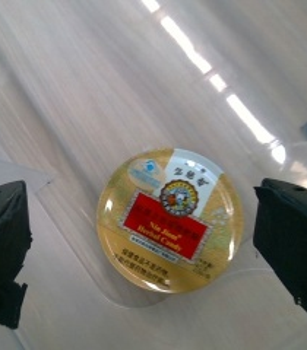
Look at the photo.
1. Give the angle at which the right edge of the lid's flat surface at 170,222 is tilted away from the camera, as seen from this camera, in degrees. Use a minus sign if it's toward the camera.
3
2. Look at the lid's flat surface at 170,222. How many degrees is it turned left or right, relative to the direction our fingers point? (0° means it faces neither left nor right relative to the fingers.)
left by 8 degrees
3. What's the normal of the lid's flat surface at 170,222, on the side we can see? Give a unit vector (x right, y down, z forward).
[0.00, -0.08, -1.00]
